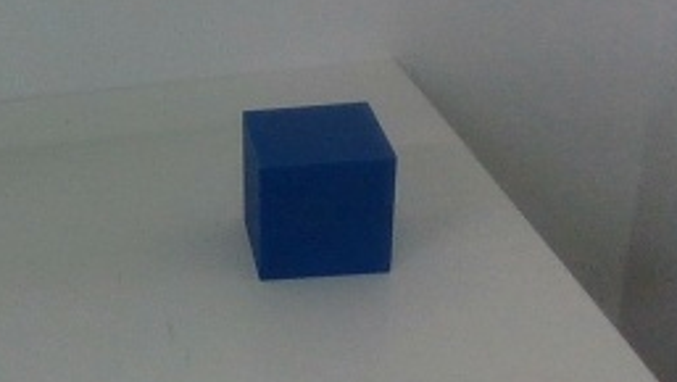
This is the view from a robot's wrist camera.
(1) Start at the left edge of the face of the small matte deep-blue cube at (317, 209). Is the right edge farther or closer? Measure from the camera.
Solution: farther
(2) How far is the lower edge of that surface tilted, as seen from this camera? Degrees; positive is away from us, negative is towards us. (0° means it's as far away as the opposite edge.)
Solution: 35
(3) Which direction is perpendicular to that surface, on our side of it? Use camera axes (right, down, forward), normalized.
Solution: [0.23, 0.55, -0.80]
